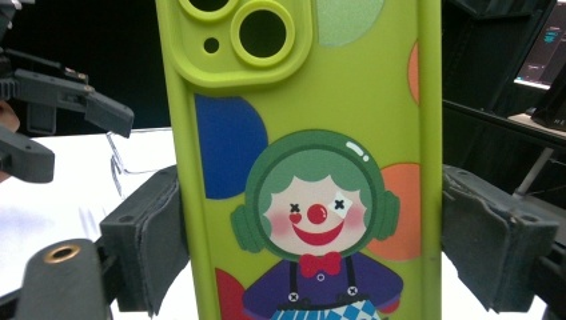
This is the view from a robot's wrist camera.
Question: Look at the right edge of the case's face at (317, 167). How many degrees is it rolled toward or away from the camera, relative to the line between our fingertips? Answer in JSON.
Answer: {"direction": "toward", "degrees": 1}

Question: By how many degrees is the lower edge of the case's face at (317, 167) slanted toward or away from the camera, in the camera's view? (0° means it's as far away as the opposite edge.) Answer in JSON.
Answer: {"direction": "away", "degrees": 12}

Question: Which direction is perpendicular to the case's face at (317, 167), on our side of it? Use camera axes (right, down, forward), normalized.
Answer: x=-0.02, y=0.18, z=-0.98

